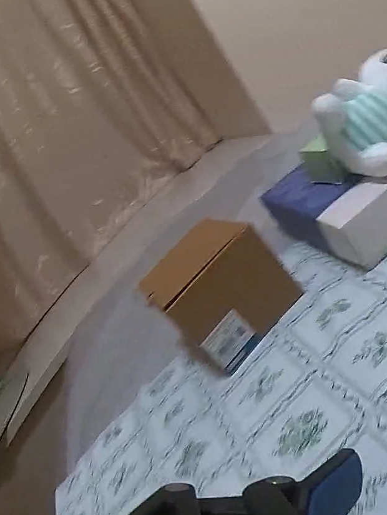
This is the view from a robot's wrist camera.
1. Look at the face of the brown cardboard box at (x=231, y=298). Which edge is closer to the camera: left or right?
Left
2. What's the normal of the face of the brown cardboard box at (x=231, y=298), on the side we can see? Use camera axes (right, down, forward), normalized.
[0.22, 0.05, -0.97]
